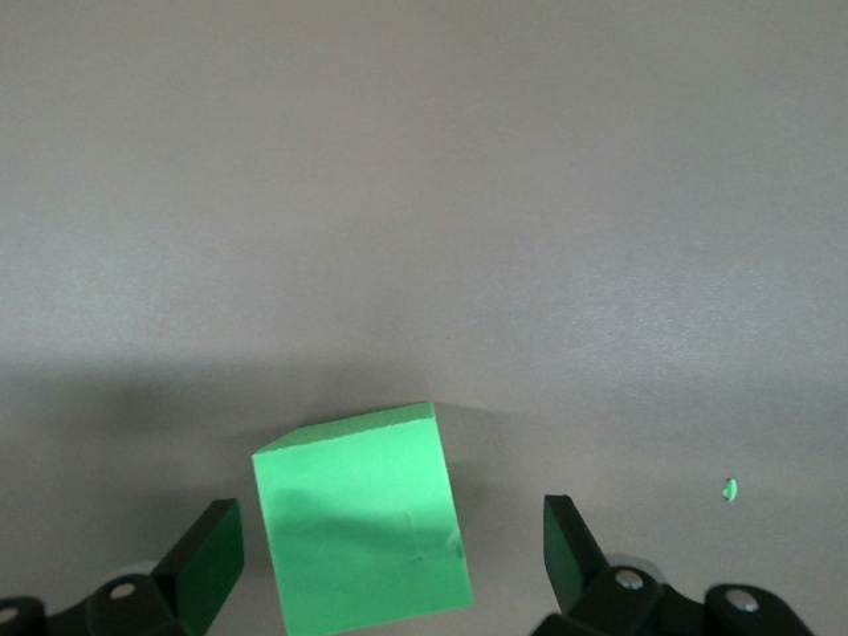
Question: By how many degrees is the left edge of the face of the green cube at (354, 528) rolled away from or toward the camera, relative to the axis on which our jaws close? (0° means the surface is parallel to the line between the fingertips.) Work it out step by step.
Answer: Normal (right, down, forward): (-0.01, -0.05, -1.00)
Line between the fingertips: (1.00, -0.01, 0.00)
Result: 0°

